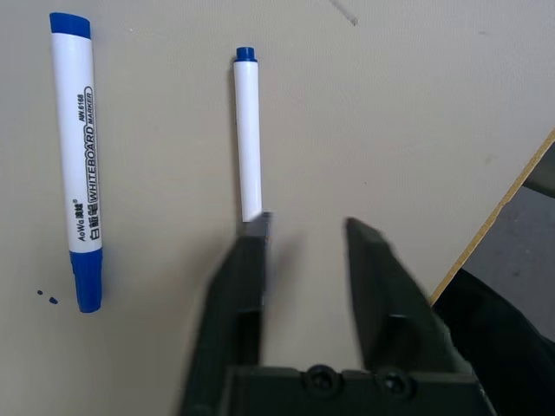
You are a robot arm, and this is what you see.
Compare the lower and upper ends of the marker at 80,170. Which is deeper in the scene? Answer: The lower end.
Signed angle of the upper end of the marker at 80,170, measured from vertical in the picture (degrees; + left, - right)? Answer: 3
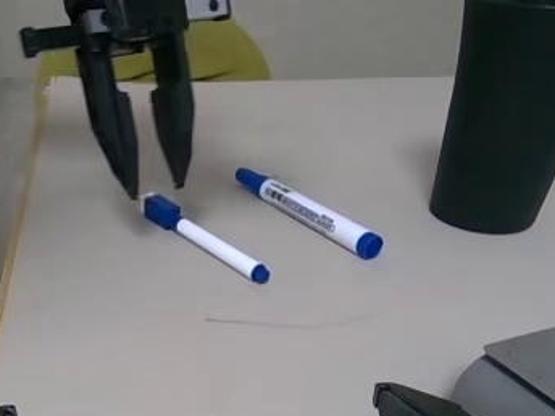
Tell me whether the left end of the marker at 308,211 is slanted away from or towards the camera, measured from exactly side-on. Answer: Away from the camera.
